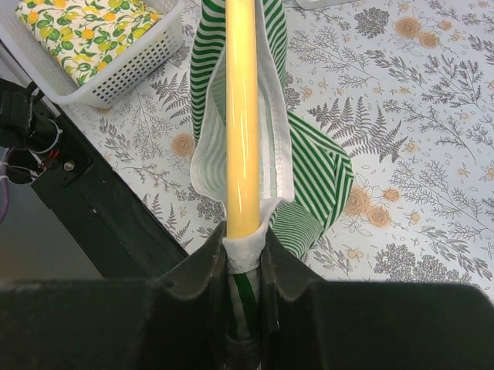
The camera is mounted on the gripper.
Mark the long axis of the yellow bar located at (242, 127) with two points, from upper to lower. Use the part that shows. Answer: (240, 0) and (244, 237)
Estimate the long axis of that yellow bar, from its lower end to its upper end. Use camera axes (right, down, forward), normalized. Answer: x=-0.02, y=-0.99, z=0.13
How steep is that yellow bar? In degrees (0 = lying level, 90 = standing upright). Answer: 6 degrees
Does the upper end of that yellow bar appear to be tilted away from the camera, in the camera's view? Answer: Yes
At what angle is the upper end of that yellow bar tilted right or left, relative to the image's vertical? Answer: 1 degree left
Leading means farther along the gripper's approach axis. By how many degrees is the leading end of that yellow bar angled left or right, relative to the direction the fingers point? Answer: 1 degree left
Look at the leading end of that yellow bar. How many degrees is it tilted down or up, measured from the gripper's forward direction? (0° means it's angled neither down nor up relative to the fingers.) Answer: 33 degrees up
